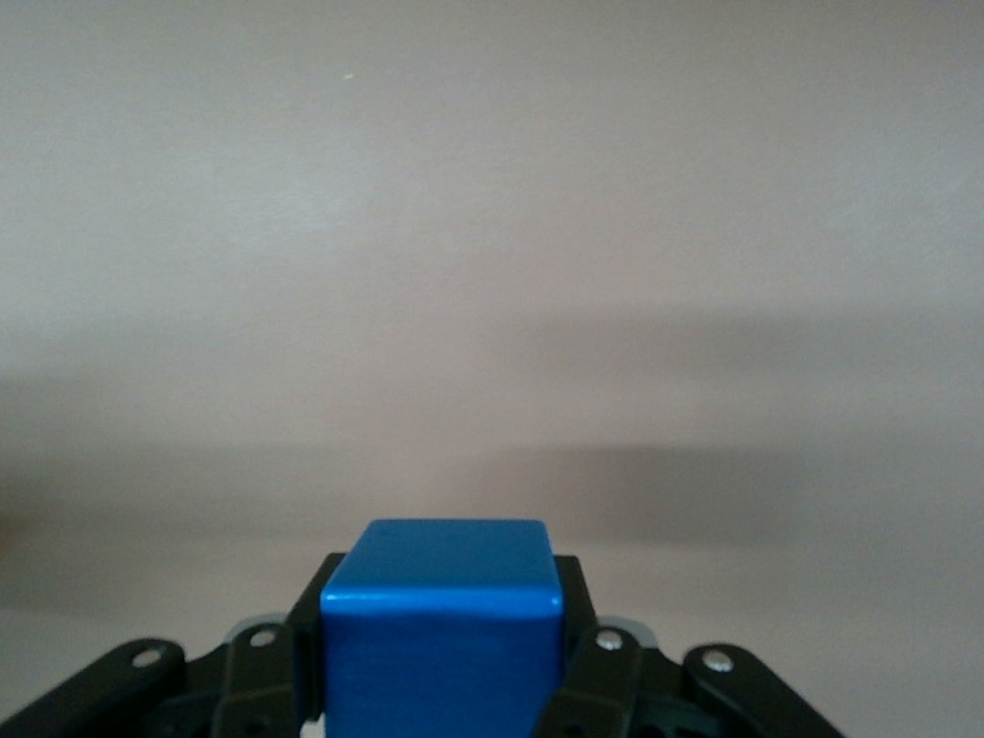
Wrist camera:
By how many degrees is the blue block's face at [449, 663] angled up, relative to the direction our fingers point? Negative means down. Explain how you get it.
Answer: Normal (right, down, forward): [-0.01, 0.05, -1.00]
Fingers: [0.00, -0.11, 0.99]
Result: 3
